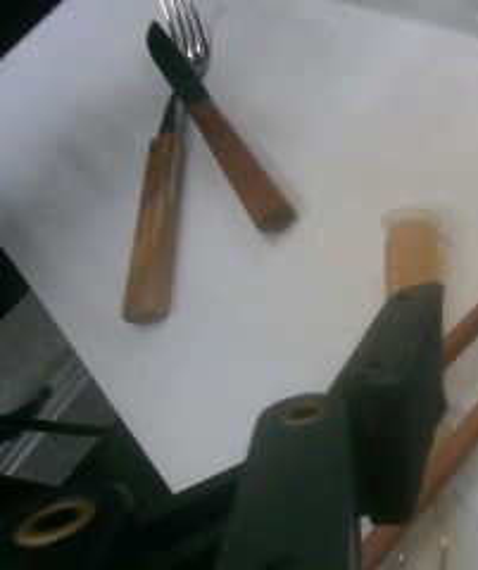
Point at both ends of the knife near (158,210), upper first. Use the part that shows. (170,95) and (147,322)
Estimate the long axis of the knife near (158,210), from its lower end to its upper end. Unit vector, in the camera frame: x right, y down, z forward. (0.02, -0.89, 0.46)
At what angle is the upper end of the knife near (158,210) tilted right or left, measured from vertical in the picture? Right by 6 degrees.
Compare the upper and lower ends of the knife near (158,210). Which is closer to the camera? Lower.
